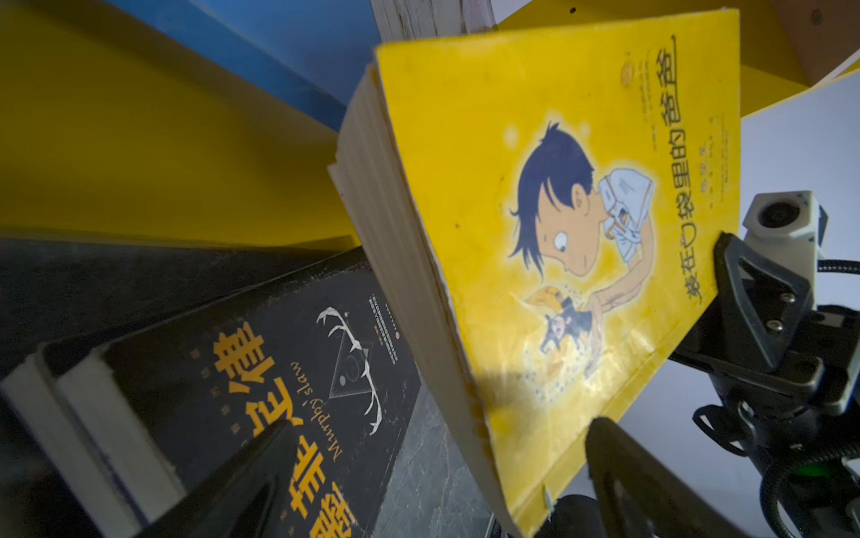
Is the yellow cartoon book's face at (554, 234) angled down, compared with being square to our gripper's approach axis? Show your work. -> Normal (right, down, forward): [0.51, 0.05, -0.86]
Fingers: [0.00, -0.46, 0.89]
Result: no
